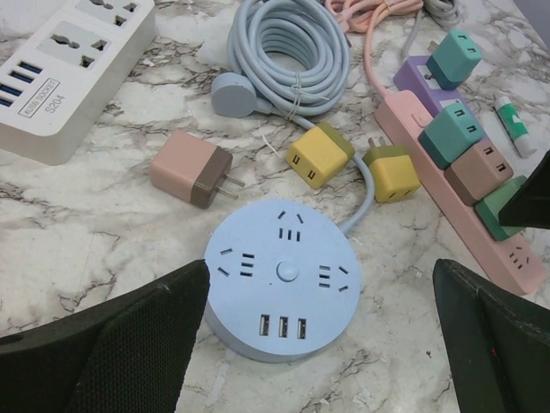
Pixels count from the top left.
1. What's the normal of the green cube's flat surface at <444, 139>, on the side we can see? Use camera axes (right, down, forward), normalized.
x=-0.82, y=0.33, z=-0.46
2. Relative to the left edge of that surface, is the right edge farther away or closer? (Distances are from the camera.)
closer
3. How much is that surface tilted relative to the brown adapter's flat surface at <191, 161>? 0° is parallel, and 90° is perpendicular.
86 degrees
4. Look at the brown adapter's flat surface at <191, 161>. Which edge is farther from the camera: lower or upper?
upper
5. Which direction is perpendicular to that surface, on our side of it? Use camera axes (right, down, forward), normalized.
x=0.21, y=-0.47, z=-0.86
